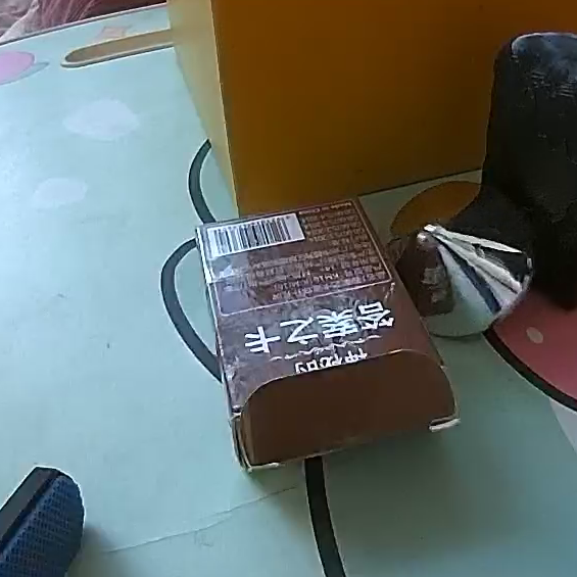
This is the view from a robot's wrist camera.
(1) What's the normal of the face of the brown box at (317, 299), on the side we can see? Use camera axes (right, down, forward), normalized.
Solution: [-0.07, -0.72, -0.69]
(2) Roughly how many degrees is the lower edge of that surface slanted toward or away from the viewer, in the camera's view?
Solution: Toward by 45°.
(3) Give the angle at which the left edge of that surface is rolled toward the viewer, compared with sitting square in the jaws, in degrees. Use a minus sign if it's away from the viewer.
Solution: -1
